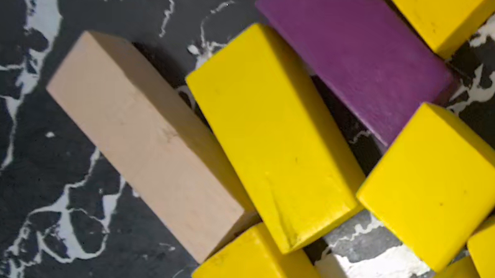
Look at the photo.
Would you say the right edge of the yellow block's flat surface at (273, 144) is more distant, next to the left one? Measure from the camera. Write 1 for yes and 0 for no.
0

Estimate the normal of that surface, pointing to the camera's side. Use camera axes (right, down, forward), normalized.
[-0.64, 0.04, -0.77]

